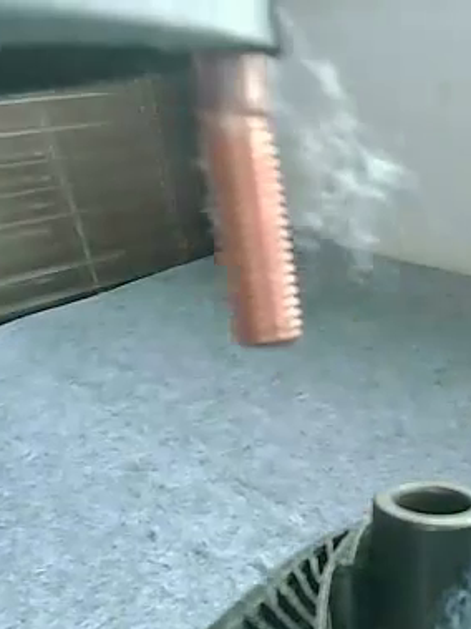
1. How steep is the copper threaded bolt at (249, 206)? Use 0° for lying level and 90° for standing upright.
63°
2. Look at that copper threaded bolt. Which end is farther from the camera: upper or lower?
the upper end
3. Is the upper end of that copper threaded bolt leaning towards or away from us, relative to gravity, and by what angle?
away from us by 27°
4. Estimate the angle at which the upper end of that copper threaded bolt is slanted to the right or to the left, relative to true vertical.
to the right by 5°
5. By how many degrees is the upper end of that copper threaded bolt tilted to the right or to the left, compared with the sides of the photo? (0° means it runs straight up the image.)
to the left by 8°
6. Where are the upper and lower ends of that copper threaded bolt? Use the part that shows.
(228, 54) and (268, 343)
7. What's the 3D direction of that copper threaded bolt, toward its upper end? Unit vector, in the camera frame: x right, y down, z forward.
(-0.12, -0.99, 0.10)
